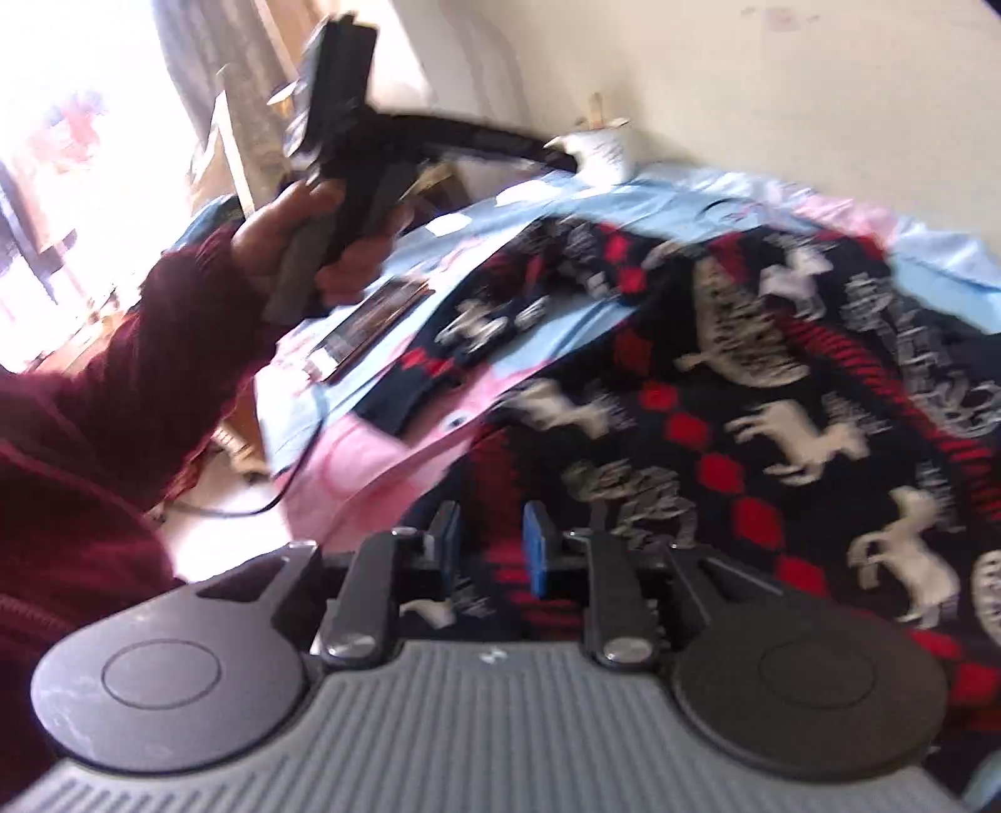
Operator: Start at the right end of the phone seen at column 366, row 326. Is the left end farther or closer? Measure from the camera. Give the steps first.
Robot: Ends: left column 312, row 380; right column 422, row 275
Axis, right to left (right, down, forward): (-0.53, 0.70, -0.48)
Result: Closer
